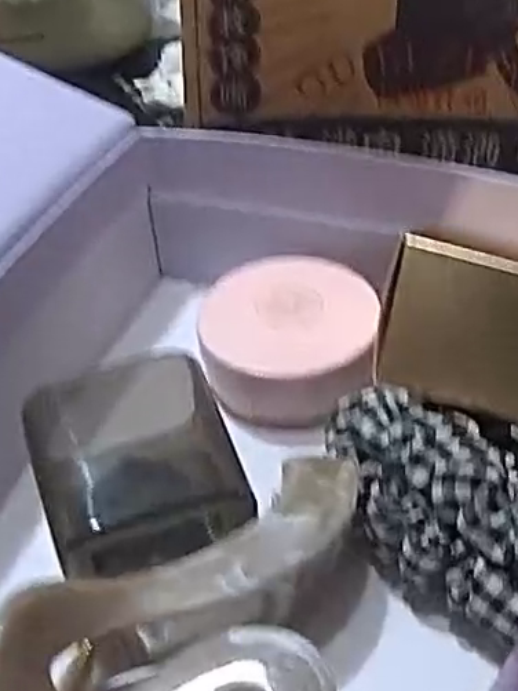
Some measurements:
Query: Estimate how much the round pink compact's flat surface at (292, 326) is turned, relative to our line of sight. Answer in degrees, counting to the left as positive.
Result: 4
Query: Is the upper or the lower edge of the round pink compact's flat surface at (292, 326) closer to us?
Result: Lower
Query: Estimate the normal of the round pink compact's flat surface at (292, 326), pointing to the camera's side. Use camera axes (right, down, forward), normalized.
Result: [-0.07, -0.73, -0.68]
